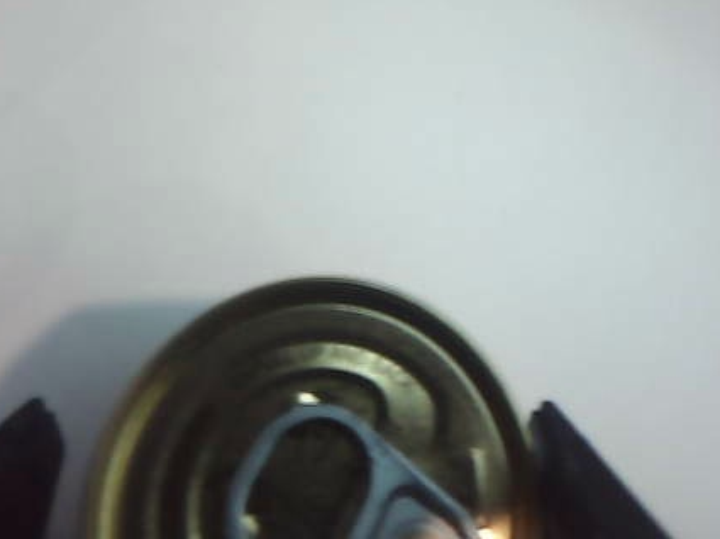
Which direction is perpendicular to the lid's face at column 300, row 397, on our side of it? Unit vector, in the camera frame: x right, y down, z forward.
x=0.03, y=-0.28, z=-0.96

